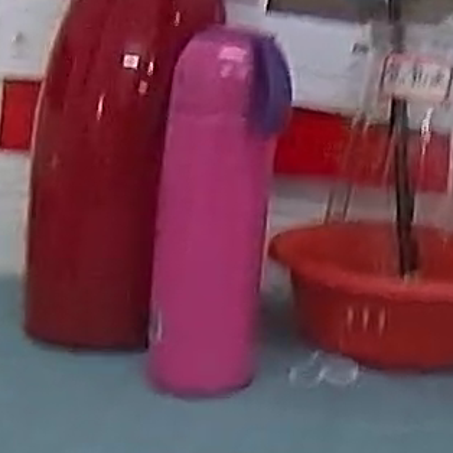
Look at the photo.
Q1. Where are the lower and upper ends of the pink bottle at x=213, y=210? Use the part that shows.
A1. x=201, y=397 and x=237, y=25

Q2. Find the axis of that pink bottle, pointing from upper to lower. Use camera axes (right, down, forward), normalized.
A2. (-0.06, 0.97, 0.23)

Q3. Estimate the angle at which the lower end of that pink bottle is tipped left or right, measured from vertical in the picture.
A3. Left by 5°.

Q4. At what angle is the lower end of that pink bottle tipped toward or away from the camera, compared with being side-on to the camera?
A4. Away by 13°.

